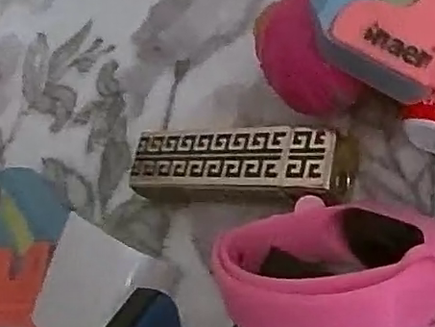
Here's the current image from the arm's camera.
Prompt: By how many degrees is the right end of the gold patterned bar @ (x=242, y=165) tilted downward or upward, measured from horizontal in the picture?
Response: 2 degrees upward

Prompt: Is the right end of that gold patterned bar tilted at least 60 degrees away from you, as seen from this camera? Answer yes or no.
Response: no

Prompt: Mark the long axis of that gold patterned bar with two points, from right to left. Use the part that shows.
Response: (x=356, y=161) and (x=128, y=168)

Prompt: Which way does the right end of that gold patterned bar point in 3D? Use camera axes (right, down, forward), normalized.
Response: (0.79, -0.03, -0.62)

